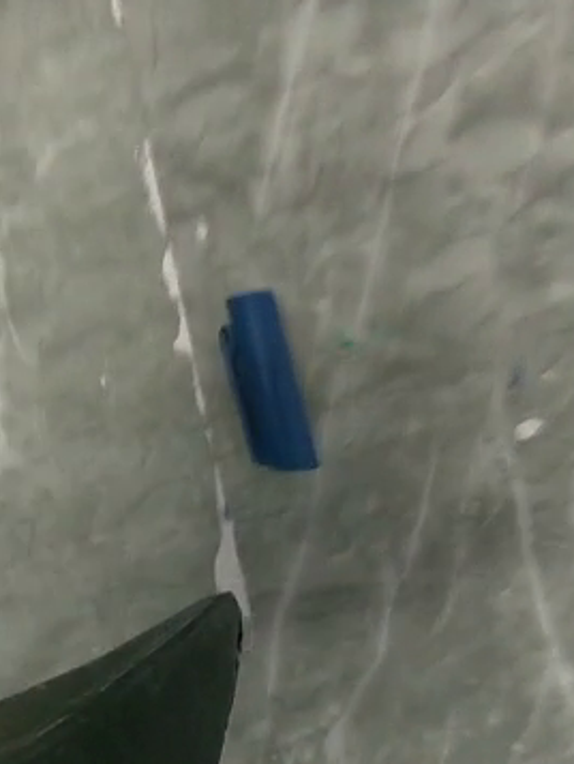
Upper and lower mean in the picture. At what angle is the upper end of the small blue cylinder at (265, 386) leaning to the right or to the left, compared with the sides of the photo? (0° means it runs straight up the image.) 14 deg to the left
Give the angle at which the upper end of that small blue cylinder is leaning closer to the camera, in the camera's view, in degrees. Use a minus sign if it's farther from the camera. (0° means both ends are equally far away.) 4
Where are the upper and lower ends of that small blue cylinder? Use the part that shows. (243, 292) and (287, 475)
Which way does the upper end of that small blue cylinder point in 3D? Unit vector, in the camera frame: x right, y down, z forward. [-0.21, -0.97, -0.08]
